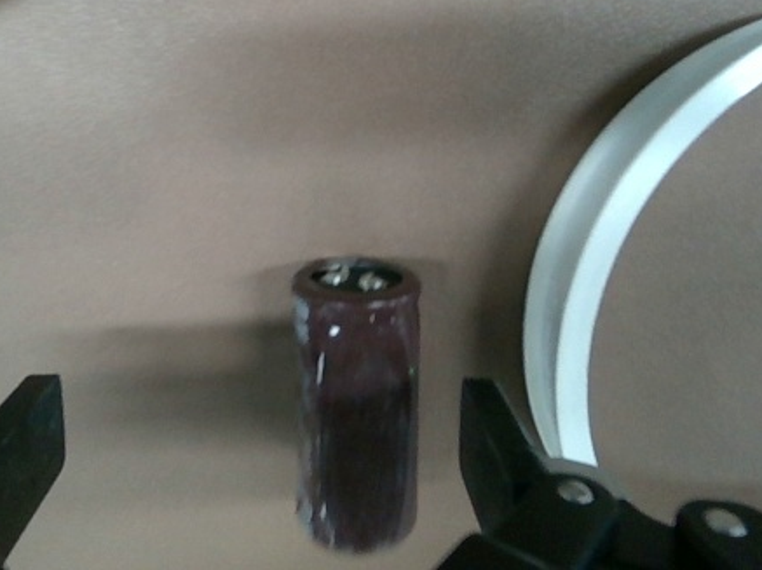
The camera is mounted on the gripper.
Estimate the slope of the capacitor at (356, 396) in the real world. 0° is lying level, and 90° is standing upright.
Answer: 4 degrees
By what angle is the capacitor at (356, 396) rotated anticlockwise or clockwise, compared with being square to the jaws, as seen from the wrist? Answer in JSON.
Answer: {"direction": "none", "degrees": 0}
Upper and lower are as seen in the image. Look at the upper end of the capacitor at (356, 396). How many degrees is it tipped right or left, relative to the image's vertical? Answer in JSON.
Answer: {"direction": "left", "degrees": 1}
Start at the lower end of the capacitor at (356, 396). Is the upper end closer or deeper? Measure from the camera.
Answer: Closer
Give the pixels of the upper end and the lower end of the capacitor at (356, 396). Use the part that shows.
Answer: (354, 258) and (359, 552)
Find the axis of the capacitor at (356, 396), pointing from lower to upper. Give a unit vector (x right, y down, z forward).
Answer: x=-0.01, y=-0.97, z=-0.26
